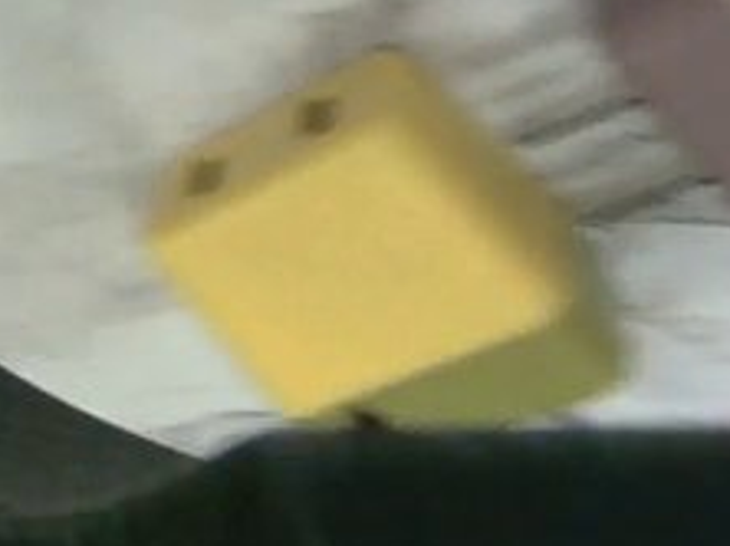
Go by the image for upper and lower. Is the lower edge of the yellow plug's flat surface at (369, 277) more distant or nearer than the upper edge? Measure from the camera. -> more distant
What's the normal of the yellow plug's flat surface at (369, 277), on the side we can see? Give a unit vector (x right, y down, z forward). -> x=-0.10, y=0.51, z=-0.86
